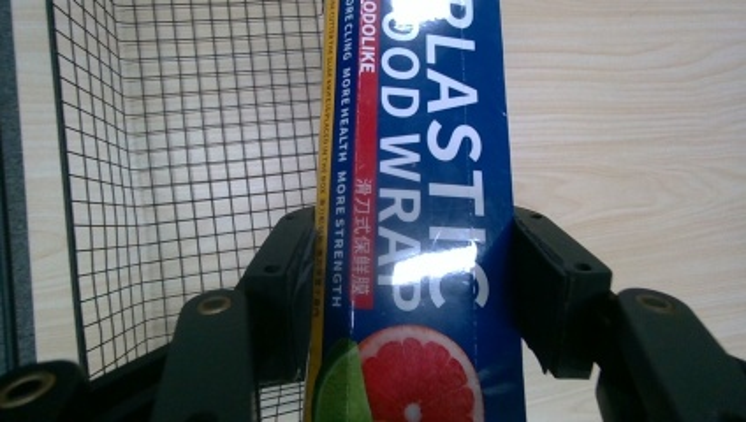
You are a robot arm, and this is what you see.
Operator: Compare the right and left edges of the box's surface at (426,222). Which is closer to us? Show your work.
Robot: Normal (right, down, forward): [0.20, -0.25, -0.95]
Result: the left edge
